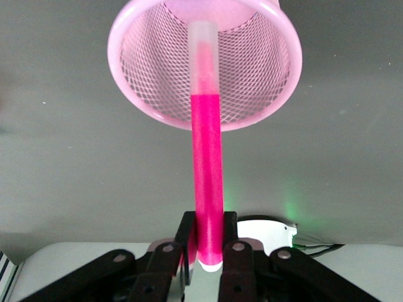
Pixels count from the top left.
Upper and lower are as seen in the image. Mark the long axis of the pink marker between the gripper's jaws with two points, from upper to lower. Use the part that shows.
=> column 202, row 21 and column 211, row 271
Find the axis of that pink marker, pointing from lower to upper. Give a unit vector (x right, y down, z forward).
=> (-0.04, -0.98, -0.18)
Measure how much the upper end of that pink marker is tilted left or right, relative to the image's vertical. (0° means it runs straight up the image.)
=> 2° left
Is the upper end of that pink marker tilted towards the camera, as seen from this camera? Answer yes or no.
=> yes
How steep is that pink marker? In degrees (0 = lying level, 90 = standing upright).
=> 48°
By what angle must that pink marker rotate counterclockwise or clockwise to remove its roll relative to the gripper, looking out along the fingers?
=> 0°
